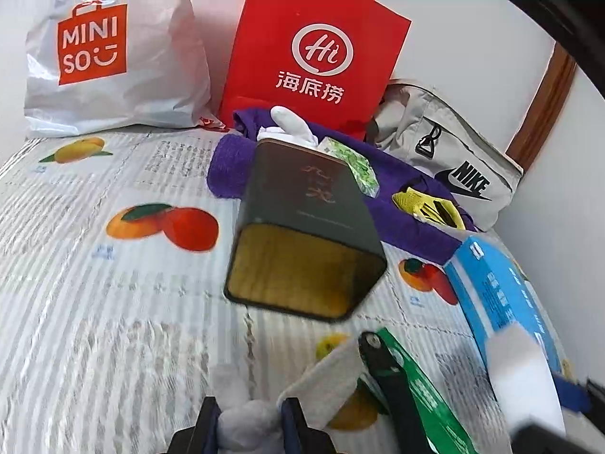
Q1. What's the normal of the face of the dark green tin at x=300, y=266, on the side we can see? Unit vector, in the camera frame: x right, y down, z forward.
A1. (0.04, 0.58, -0.81)

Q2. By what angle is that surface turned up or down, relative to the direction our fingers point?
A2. down by 41°

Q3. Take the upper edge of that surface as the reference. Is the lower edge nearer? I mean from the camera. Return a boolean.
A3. false

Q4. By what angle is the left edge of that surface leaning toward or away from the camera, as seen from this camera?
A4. toward the camera by 2°

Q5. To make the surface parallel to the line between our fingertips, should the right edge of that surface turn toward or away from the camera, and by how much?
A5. turn it away from the camera by 5°

